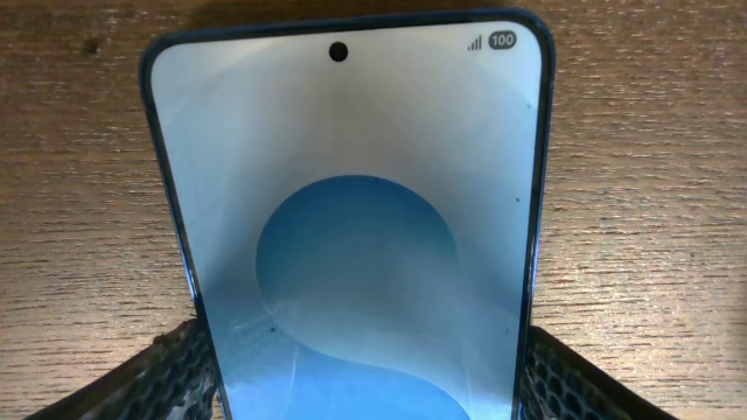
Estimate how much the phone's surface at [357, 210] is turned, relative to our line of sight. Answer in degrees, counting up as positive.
-19
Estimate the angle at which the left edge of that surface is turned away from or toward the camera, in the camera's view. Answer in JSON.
{"direction": "away", "degrees": 3}
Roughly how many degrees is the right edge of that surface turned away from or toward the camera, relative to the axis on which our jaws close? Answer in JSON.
{"direction": "toward", "degrees": 1}
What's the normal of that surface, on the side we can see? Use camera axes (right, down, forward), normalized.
x=-0.02, y=0.32, z=-0.95
